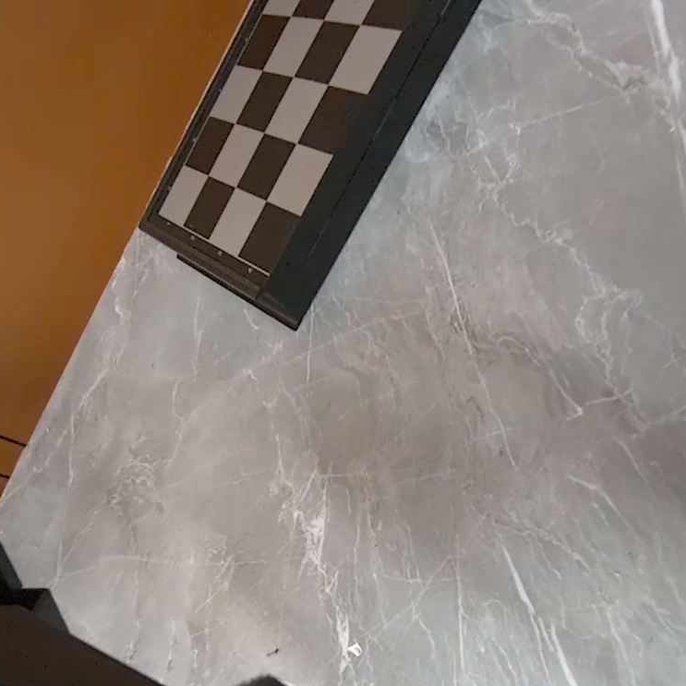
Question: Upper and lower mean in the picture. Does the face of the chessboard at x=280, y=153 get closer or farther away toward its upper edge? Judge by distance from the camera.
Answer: farther away

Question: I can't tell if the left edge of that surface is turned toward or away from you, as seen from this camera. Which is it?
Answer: away

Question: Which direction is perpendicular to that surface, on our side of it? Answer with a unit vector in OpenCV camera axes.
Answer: [-0.57, -0.43, -0.70]

